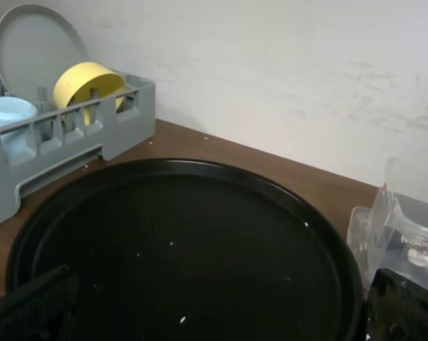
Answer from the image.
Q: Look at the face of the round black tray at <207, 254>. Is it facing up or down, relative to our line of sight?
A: Up.
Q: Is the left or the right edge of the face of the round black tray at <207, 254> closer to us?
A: The left edge.
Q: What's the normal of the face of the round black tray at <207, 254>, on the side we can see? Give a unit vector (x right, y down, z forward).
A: x=0.15, y=-0.87, z=-0.48
